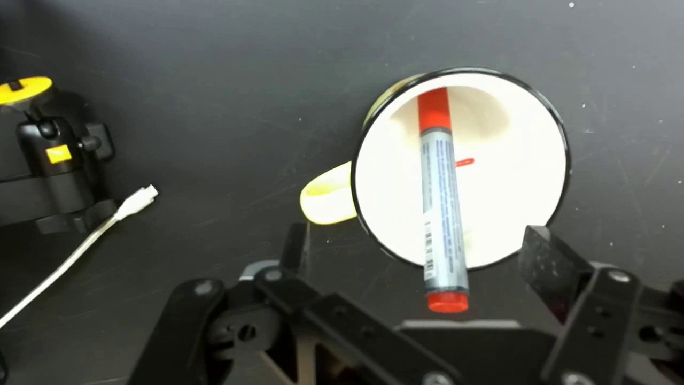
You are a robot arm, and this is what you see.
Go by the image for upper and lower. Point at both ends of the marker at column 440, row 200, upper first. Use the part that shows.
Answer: column 433, row 89 and column 448, row 312
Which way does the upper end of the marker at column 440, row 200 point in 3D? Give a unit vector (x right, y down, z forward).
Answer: x=0.06, y=-0.87, z=0.49
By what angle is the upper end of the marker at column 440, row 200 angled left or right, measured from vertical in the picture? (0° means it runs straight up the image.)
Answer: 4 deg left
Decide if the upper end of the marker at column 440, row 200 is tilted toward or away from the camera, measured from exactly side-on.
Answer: away
